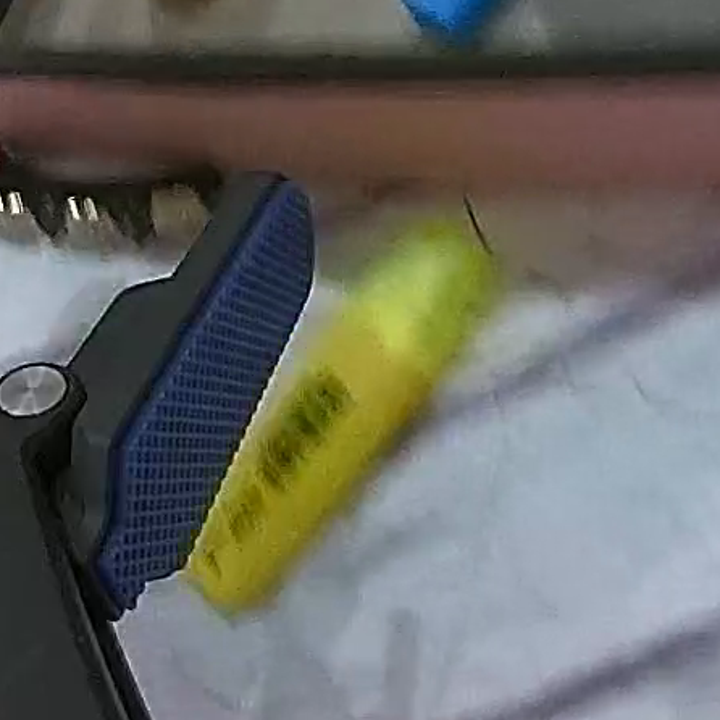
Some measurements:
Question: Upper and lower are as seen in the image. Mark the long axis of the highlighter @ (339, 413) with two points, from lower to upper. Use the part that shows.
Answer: (202, 595) and (476, 226)

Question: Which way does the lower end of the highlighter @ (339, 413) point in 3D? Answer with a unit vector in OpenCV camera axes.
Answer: x=-0.59, y=0.80, z=0.07

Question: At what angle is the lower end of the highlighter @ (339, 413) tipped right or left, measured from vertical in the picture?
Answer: Left by 37°

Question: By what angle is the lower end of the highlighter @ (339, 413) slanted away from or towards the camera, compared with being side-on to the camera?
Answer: Away by 8°

